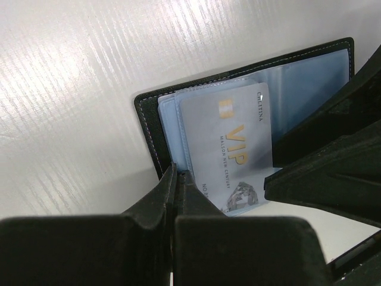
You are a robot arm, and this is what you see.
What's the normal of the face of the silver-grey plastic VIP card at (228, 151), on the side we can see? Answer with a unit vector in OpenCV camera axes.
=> (0.18, 0.32, -0.93)
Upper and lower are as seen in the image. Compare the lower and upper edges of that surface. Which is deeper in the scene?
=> The lower edge.
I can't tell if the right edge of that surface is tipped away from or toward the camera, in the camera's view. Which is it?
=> Away from the camera.
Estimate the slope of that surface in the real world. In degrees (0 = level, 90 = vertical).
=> 7°.
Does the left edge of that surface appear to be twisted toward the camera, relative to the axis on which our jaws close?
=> Yes.
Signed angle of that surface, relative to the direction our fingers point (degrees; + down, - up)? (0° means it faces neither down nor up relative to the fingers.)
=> -30
